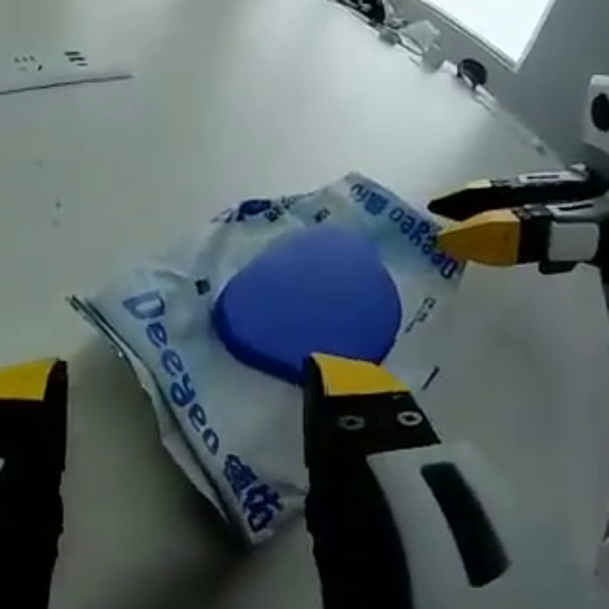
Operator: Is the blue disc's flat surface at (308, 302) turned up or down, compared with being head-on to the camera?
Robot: up
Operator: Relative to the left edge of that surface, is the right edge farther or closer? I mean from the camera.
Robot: farther
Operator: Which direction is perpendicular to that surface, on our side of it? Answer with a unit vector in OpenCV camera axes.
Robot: x=0.47, y=-0.55, z=-0.69
